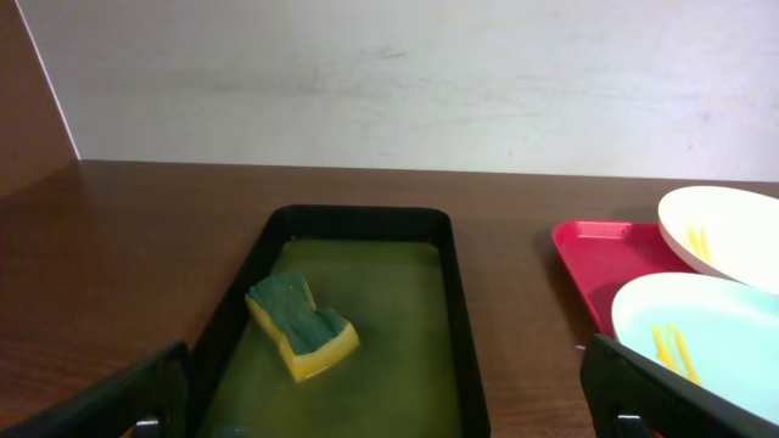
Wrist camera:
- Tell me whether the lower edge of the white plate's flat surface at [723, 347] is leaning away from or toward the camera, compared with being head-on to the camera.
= Toward
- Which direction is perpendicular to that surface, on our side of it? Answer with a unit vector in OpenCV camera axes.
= [0.03, -0.83, -0.56]
